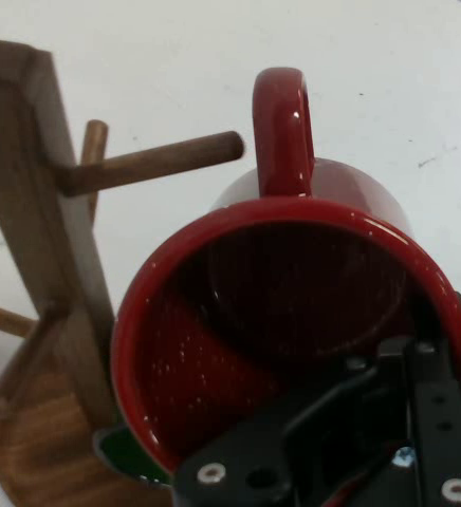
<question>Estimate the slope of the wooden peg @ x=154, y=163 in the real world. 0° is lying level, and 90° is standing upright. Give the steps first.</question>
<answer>Ends: right x=243, y=142; left x=59, y=185
Axis, left to right (right, down, forward): [0.94, -0.21, -0.25]
Up: [0.08, -0.53, -0.85]
Result: 24°</answer>
